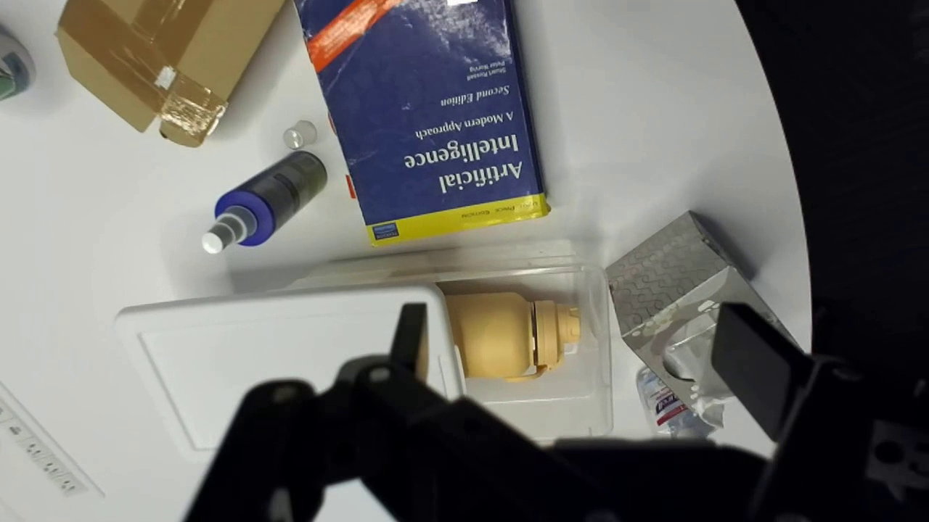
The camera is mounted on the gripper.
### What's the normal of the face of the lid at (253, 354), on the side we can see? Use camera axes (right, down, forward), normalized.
[-0.06, 0.43, -0.90]

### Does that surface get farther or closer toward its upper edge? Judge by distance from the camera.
Closer.

